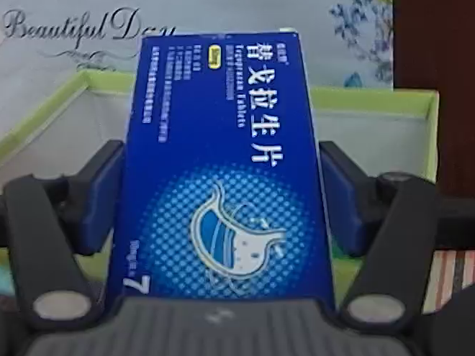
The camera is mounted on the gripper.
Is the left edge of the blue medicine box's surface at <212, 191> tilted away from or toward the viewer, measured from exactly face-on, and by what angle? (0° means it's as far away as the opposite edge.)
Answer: 6 degrees away
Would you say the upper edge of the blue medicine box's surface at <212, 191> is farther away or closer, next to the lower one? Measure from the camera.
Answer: Farther away
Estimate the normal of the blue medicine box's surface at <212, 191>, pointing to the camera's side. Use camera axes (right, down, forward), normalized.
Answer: (-0.05, -0.52, -0.85)
